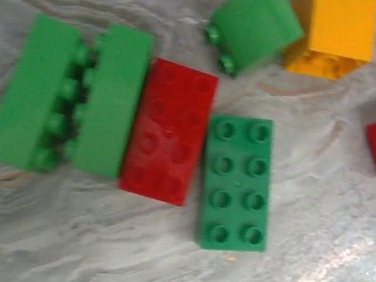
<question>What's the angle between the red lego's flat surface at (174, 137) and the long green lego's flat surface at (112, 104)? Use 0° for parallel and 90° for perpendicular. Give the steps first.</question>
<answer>Normal (right, down, forward): (0.15, -0.13, -0.98)
Other normal: (0.13, -0.13, -0.98)
Result: 1°.</answer>
